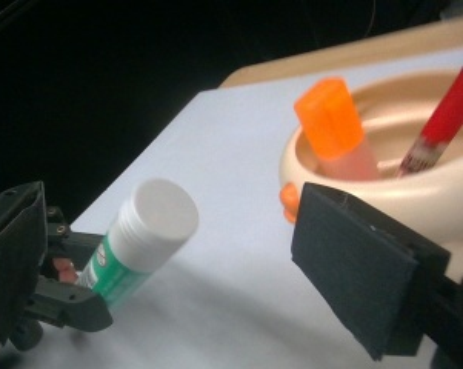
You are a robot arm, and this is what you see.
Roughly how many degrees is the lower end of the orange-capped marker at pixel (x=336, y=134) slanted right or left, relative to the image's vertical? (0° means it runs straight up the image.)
25° right
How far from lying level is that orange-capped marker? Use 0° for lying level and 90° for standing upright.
84°
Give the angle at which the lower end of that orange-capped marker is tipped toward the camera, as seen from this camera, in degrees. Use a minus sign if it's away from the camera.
-29
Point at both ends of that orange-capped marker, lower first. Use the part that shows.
(x=359, y=184) and (x=312, y=85)
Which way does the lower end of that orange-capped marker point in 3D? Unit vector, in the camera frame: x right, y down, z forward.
[0.47, 0.75, 0.48]
